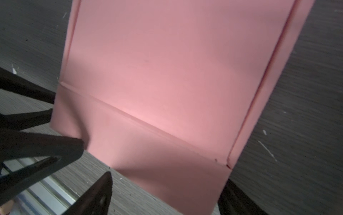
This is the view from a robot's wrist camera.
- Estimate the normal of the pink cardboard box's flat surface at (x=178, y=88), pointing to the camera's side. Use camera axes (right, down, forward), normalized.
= (-0.22, 0.05, -0.97)
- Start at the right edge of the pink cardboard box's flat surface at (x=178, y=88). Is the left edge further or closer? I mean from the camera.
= further
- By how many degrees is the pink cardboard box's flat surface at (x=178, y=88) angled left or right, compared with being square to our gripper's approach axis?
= 16 degrees left
